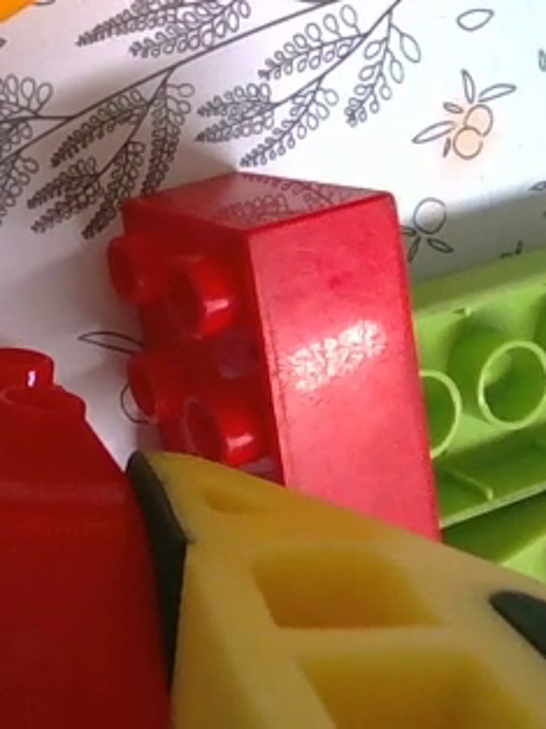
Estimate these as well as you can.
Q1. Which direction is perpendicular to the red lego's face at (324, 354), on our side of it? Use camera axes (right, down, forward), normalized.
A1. (0.52, 0.26, -0.82)

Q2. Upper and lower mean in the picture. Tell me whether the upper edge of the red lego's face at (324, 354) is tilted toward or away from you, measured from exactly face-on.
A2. Toward

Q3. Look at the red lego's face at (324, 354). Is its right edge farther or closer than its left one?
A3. Farther

